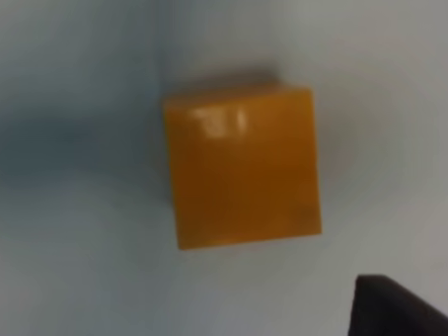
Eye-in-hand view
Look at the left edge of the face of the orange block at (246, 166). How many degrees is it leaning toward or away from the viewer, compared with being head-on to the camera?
7 degrees toward
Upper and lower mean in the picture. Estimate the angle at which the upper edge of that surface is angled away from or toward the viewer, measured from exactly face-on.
11 degrees toward
